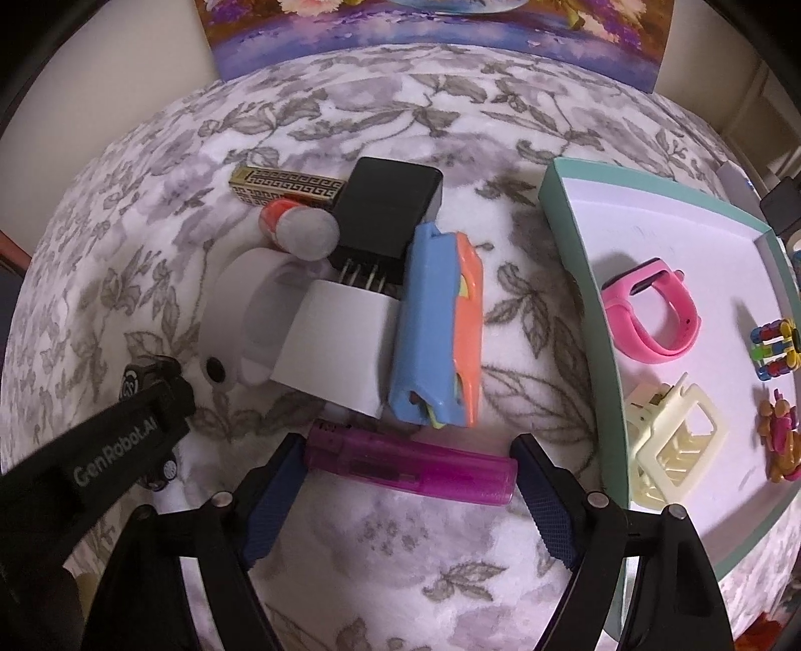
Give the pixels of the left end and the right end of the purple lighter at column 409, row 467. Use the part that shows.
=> column 306, row 441 and column 514, row 484
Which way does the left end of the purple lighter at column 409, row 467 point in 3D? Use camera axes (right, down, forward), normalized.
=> (-0.97, -0.17, 0.16)
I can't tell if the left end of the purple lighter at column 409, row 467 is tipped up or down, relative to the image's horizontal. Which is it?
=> up
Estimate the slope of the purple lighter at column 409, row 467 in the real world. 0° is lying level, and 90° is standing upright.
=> 1 deg
